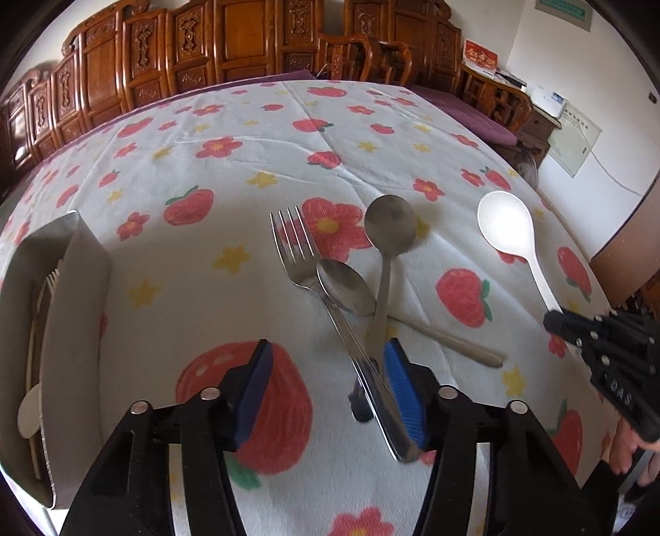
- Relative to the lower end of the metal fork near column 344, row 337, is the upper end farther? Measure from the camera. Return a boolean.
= true
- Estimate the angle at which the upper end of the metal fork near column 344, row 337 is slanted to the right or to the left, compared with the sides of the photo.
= to the left by 29 degrees
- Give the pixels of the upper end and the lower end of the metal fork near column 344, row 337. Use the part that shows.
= column 276, row 210 and column 414, row 460
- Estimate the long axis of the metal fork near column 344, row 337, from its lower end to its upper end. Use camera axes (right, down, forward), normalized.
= x=-0.45, y=-0.76, z=0.48
